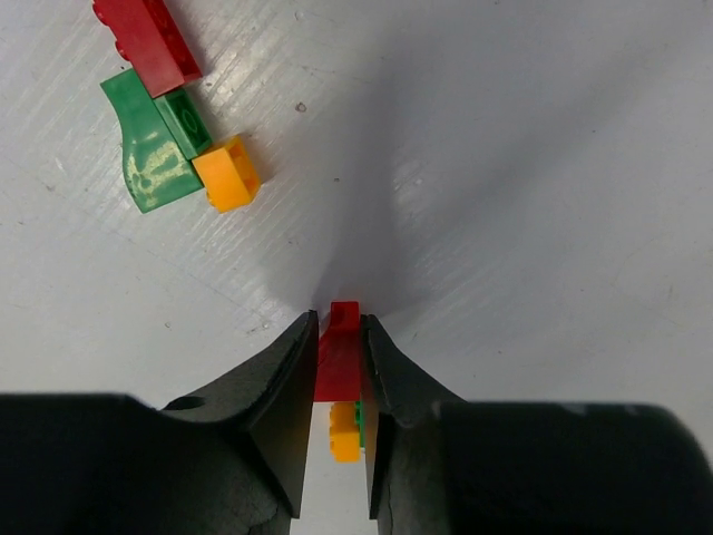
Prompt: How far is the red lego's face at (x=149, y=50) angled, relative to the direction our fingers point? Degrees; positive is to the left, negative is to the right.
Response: -2

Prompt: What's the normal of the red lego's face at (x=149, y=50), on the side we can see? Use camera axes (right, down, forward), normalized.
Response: x=0.02, y=0.46, z=-0.89

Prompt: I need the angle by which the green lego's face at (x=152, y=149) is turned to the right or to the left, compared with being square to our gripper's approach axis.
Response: to the right by 2°

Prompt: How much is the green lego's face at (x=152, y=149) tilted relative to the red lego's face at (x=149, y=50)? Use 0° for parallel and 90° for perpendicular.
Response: 1°

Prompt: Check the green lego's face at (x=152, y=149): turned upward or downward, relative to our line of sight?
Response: downward

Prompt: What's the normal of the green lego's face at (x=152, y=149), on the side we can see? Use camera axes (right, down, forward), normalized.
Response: x=0.03, y=0.45, z=-0.89

